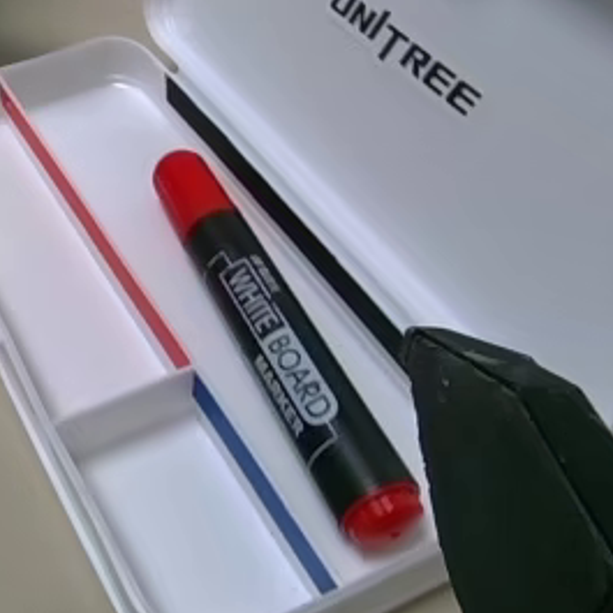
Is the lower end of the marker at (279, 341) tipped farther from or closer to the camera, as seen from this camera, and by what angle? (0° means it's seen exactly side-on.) Closer by 36°
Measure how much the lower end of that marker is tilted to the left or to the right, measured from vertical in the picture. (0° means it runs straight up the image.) Right by 31°
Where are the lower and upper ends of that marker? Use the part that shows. (397, 539) and (167, 155)
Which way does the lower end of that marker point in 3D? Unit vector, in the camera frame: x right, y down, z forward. x=0.44, y=0.70, z=-0.57
